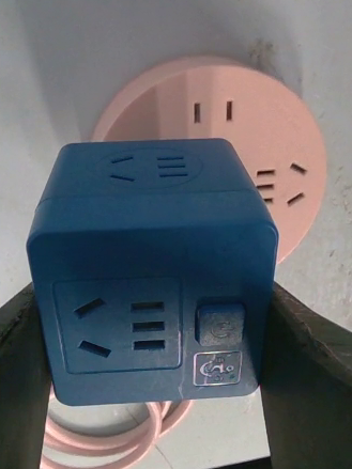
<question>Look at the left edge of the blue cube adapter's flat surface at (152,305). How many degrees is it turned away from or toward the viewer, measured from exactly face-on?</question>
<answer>Toward by 3 degrees</answer>
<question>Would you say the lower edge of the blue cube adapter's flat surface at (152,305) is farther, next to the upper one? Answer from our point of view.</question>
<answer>Yes</answer>
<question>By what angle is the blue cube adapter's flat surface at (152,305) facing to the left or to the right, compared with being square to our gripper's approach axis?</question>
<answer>Right by 4 degrees</answer>
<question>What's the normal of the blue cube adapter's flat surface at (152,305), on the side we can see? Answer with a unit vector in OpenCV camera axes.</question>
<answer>[0.09, 0.43, -0.90]</answer>
